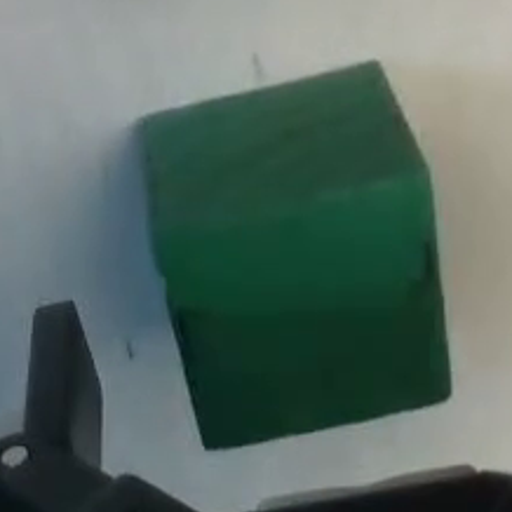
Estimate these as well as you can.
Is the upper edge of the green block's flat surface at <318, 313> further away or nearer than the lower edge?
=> nearer
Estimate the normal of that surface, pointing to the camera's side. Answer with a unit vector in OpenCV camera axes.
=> (0.10, 0.48, -0.87)
